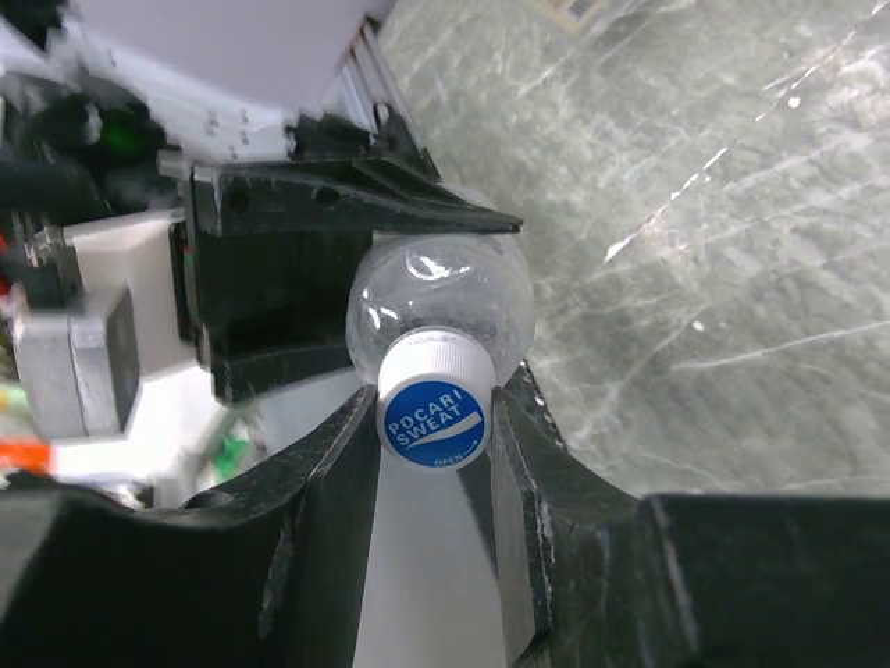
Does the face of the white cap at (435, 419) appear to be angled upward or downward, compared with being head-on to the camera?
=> down
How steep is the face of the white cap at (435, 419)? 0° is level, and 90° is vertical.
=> 57°
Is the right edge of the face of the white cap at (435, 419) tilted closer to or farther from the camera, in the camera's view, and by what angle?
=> 1° farther
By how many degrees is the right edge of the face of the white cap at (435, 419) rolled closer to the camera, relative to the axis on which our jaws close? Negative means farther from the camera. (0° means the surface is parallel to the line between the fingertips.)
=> -4
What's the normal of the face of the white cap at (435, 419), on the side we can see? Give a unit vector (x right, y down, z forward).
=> (0.03, 0.30, -0.95)
